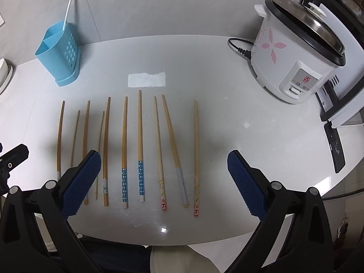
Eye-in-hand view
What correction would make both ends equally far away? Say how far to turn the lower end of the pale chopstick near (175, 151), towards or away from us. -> Turn it 14° away from us
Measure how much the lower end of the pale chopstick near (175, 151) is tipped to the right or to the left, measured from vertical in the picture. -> 12° right
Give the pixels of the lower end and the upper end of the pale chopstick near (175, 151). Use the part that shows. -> (186, 207) and (163, 94)
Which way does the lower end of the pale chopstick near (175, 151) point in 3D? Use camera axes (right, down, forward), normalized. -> x=0.22, y=0.93, z=-0.30
